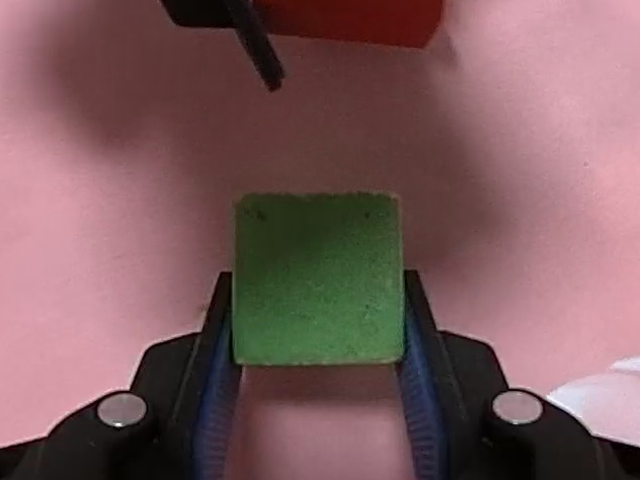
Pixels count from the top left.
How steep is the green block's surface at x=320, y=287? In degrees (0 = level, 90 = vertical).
5 deg.
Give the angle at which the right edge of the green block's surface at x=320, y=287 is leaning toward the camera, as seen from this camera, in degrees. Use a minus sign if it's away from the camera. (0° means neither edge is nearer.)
-1
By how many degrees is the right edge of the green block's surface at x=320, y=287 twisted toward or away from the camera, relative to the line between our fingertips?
0 deg.
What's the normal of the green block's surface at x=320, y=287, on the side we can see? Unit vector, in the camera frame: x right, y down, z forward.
x=0.02, y=-0.15, z=-0.99
